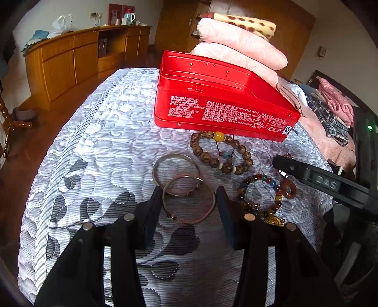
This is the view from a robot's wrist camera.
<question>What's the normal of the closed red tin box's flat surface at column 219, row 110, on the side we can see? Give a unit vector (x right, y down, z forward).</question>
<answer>x=0.12, y=0.75, z=-0.65</answer>
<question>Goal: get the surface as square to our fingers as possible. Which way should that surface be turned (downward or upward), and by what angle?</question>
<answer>Turn it up by 34 deg.</answer>
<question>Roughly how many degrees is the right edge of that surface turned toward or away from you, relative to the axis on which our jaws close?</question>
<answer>Away by 7 deg.</answer>
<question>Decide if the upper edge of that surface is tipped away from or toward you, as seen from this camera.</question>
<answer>Toward.</answer>
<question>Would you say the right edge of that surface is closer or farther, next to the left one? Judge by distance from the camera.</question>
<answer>Farther.</answer>
